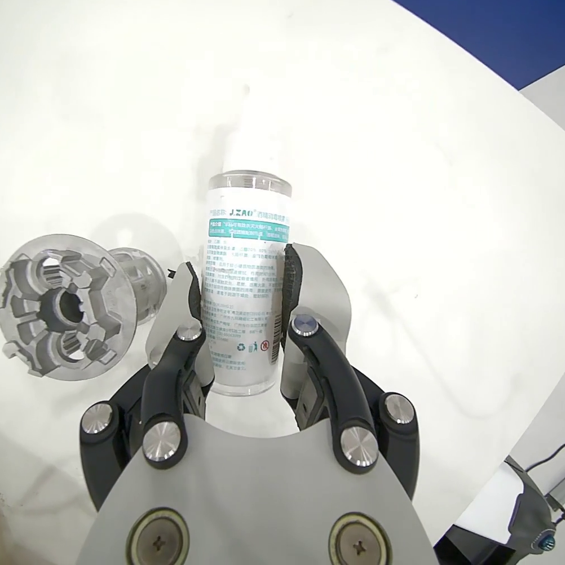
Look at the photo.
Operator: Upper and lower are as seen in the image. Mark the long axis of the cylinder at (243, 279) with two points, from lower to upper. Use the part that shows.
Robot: (243, 395) and (244, 170)
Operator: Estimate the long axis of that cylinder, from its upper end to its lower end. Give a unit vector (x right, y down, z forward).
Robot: x=0.00, y=1.00, z=0.07
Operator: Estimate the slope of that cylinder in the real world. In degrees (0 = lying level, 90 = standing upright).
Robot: 4°.
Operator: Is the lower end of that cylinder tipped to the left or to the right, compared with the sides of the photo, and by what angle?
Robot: 0°.
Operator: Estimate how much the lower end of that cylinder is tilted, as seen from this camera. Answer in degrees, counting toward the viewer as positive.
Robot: -4
